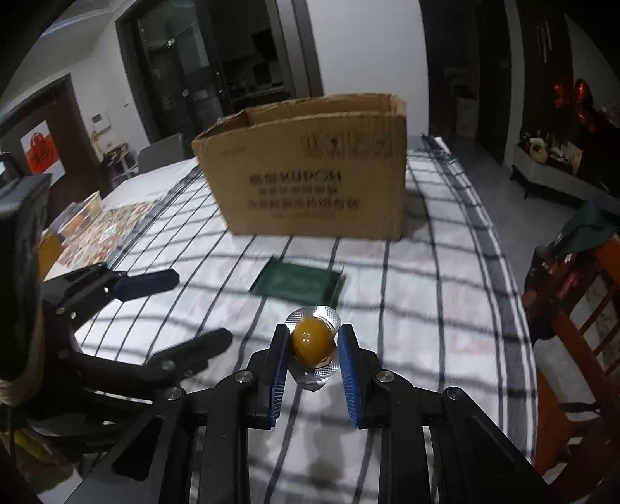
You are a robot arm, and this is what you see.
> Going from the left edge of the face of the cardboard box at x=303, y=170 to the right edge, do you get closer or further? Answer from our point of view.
Closer.
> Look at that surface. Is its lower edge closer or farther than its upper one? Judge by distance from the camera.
Farther.
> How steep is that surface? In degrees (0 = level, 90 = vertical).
88 degrees.
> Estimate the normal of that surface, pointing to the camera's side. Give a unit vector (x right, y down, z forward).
x=-0.24, y=0.72, z=-0.65
